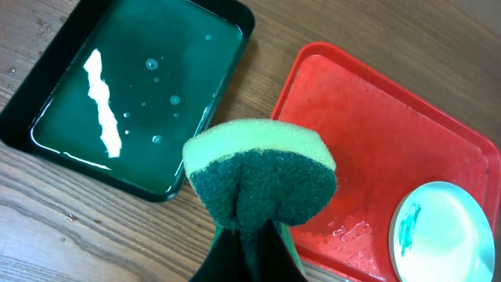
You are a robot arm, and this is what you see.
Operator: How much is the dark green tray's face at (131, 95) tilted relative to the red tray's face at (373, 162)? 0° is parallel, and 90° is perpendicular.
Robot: 1 deg
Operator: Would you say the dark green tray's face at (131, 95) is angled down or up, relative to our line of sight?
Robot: up
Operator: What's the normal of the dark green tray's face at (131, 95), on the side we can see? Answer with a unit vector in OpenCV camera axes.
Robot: (0.24, -0.17, -0.96)
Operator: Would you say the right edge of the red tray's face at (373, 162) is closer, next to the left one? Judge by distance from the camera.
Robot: no
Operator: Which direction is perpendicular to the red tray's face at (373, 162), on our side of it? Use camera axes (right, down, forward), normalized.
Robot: (0.24, -0.16, -0.96)
